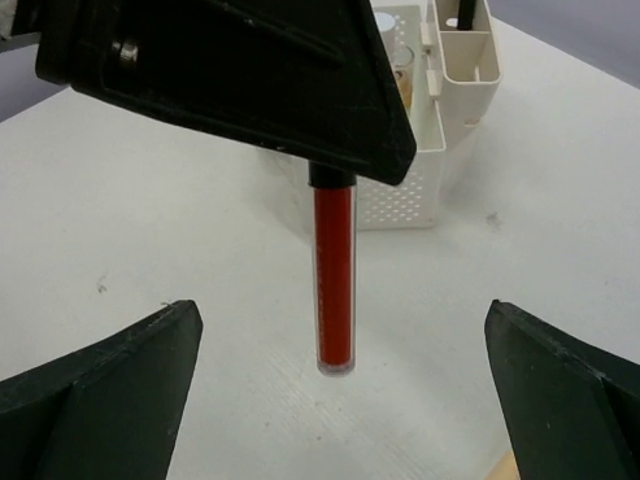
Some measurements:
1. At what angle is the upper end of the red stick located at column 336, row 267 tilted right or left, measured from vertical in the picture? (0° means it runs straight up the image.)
0°.
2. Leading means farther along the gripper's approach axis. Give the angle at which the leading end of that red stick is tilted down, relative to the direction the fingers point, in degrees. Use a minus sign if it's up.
-66
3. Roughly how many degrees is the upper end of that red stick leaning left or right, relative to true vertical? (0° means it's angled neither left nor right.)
Right by 7°.
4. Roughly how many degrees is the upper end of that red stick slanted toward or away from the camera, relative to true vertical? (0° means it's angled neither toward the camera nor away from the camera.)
Away by 30°.
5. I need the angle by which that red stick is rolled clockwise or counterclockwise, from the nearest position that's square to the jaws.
Clockwise by 1°.
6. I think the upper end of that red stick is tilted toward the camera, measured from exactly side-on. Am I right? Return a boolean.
True
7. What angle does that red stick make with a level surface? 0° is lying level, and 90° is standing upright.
60°.
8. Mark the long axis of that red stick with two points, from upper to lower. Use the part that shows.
column 336, row 164 and column 335, row 373
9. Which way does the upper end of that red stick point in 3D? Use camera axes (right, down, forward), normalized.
(-0.01, -0.91, -0.42)
